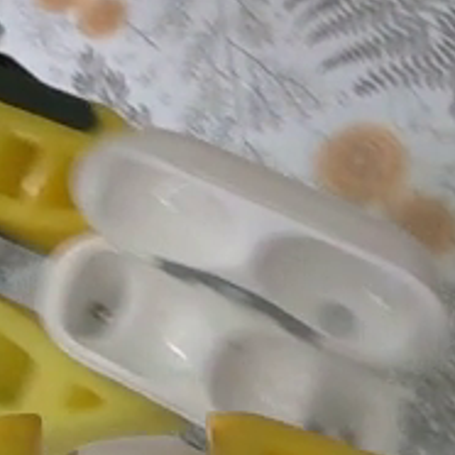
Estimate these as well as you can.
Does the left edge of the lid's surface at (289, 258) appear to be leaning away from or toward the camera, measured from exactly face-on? away
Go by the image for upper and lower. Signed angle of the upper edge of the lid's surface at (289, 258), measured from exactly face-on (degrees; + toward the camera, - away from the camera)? 35
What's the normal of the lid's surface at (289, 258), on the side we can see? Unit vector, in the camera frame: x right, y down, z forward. [-0.33, 0.52, -0.79]
